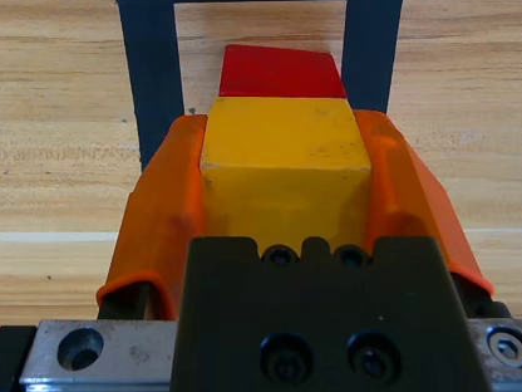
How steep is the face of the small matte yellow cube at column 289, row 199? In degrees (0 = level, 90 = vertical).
5 degrees
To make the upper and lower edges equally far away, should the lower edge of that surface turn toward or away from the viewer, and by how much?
turn it toward the viewer by 36 degrees
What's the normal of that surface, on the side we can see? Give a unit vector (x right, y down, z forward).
(-0.02, 0.58, -0.82)
